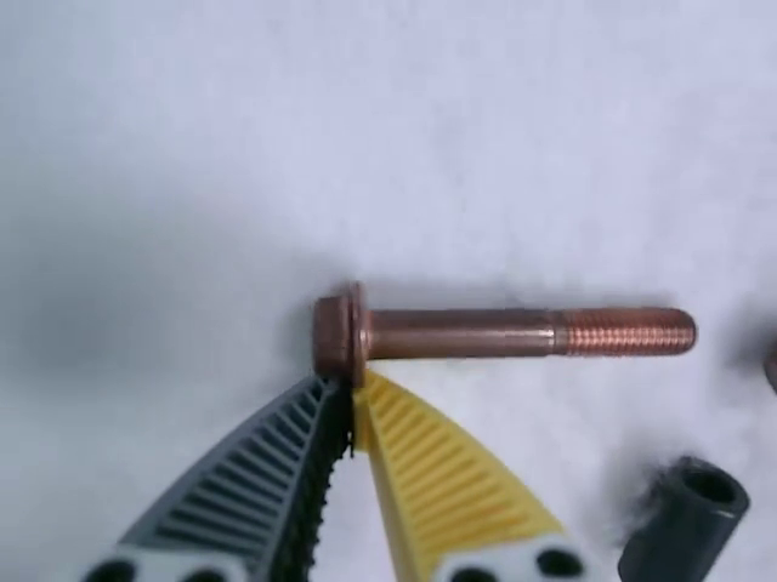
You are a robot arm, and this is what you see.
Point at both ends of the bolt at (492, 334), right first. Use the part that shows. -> (697, 331) and (312, 338)
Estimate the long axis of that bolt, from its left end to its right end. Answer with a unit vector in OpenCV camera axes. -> x=1.00, y=-0.02, z=0.03
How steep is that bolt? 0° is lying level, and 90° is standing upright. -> 2°
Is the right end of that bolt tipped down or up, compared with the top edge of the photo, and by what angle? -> 1° up
